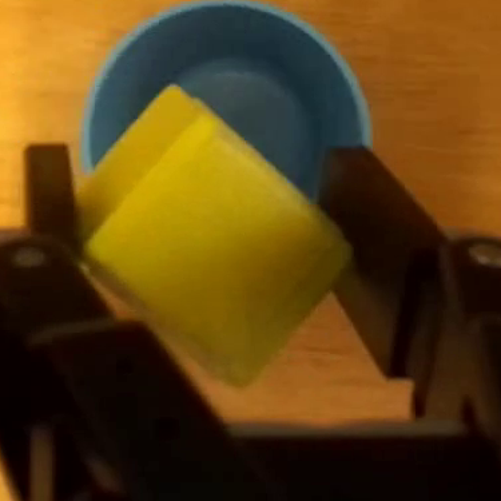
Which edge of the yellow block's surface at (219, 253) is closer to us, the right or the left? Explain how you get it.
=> Normal (right, down, forward): [0.35, 0.10, -0.93]
Result: The left edge
